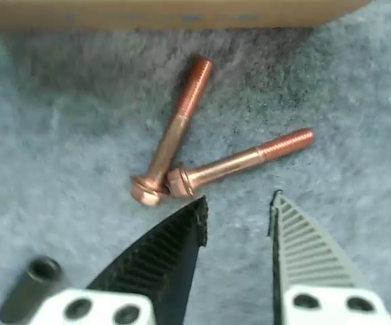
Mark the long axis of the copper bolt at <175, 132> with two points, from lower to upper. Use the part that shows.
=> <142, 203> and <207, 60>
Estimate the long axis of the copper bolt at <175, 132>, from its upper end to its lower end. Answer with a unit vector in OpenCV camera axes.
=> (-0.42, 0.91, 0.08)
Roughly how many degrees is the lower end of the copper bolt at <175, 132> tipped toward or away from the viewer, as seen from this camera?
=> away by 1 degree
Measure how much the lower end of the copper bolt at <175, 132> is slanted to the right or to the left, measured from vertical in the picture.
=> left by 24 degrees
